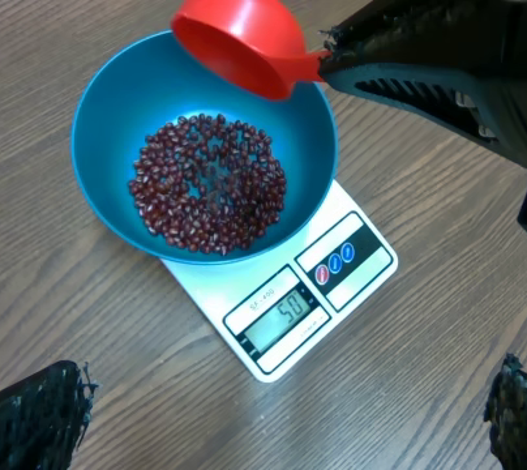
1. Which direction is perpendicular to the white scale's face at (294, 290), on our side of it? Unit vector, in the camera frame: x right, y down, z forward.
x=0.15, y=-0.18, z=-0.97
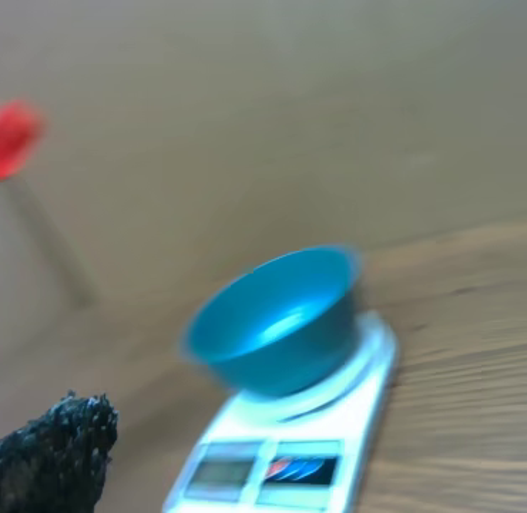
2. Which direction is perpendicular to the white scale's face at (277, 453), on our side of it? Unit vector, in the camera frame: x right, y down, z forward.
x=-0.47, y=-0.80, z=-0.38
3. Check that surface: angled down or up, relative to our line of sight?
Up.
